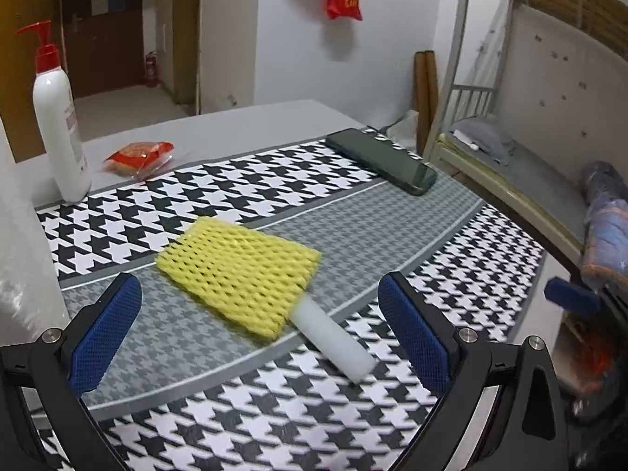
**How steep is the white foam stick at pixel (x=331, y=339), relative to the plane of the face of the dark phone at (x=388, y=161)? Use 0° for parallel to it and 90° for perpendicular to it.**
1 degree

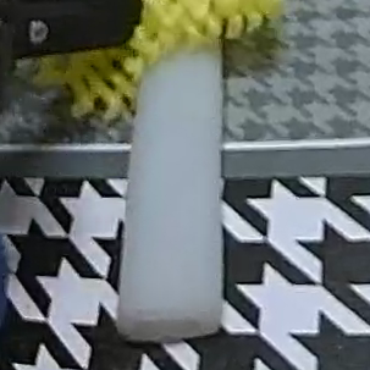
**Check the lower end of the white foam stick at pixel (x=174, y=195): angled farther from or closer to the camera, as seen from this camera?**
closer to the camera

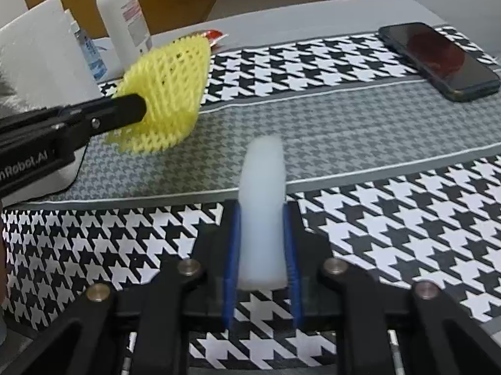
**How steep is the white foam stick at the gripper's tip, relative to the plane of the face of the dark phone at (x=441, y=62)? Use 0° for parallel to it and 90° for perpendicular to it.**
3 degrees

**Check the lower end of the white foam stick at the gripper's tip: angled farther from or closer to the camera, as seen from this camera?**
closer to the camera

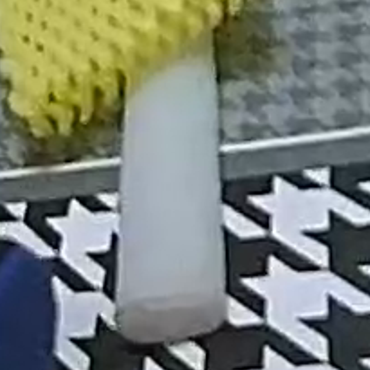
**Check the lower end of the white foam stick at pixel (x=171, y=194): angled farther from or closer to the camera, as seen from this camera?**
closer to the camera

